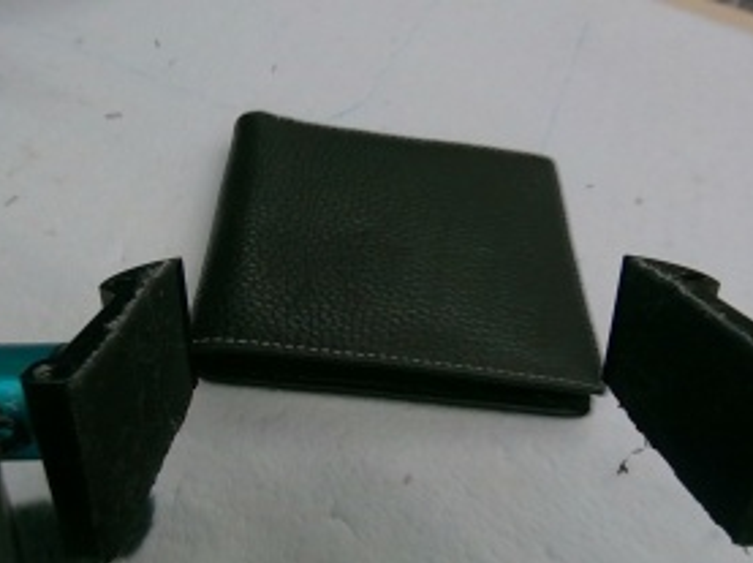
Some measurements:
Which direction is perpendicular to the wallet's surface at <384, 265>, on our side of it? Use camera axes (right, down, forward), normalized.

[0.17, -0.62, -0.77]

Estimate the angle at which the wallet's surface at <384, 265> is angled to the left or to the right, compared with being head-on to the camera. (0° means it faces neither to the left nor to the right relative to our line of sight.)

Right by 14 degrees.

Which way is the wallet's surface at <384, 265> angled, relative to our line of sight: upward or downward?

Up.

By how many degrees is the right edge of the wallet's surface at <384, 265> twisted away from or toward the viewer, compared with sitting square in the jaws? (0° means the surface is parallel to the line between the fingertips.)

Away by 8 degrees.

